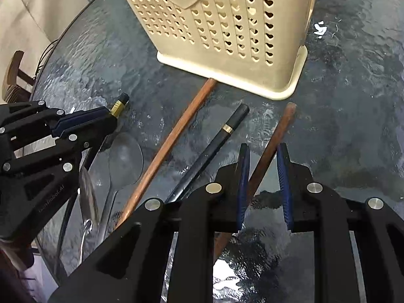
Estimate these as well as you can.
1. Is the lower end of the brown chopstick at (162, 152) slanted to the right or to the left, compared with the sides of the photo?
left
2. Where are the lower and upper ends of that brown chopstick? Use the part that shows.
(118, 228) and (214, 79)
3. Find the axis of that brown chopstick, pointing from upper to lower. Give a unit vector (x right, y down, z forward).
x=-0.54, y=0.84, z=-0.07
